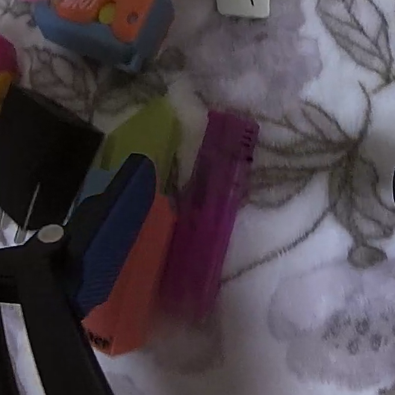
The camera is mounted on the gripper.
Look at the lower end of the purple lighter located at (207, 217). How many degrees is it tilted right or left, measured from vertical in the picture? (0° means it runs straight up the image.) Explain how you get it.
Ends: lower (180, 318); upper (236, 115)
Result: Left by 16 degrees
